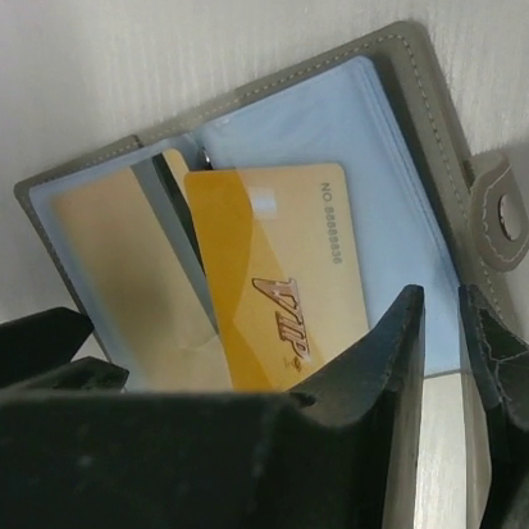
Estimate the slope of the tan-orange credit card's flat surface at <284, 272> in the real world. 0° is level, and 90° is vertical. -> 1°
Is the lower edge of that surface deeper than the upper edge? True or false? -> true
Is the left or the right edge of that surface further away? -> left
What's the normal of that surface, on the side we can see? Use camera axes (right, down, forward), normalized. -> [-0.51, 0.34, -0.79]
